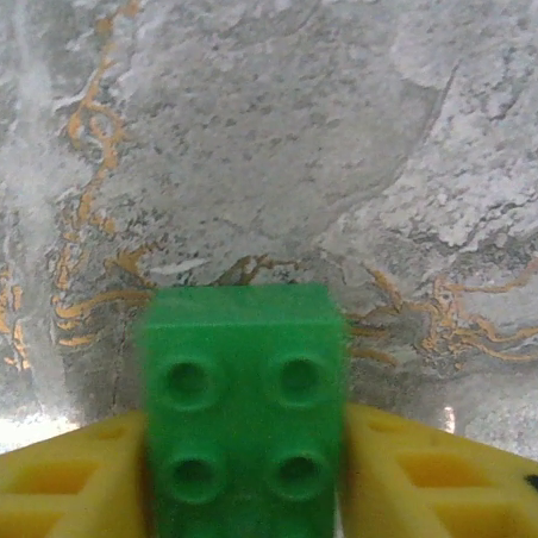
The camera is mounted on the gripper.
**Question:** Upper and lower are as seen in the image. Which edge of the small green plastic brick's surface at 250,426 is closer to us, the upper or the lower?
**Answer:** upper

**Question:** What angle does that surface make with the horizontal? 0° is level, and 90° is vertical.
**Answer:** 1°

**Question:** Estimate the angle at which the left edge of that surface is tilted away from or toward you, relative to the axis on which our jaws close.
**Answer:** 0°

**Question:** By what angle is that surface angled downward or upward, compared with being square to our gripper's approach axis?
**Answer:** 11° up

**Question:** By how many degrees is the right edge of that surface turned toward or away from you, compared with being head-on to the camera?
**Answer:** 1° away

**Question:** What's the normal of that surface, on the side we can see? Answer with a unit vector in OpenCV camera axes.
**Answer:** (0.05, 0.27, -0.96)

